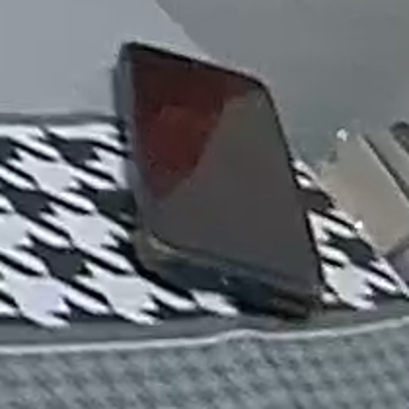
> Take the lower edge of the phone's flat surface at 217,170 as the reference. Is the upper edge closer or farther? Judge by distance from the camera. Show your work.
Normal (right, down, forward): (0.37, -0.80, -0.48)
Result: Farther.
